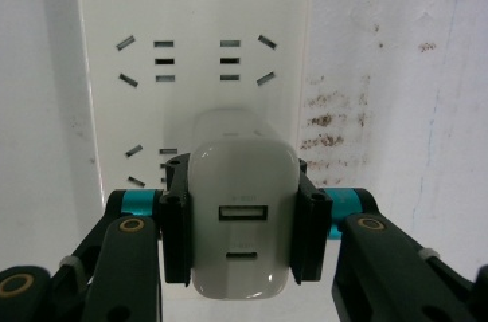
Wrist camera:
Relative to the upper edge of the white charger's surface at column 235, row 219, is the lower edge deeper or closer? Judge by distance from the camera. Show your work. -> Normal (right, down, forward): (0.14, 0.27, -0.95)
Result: deeper
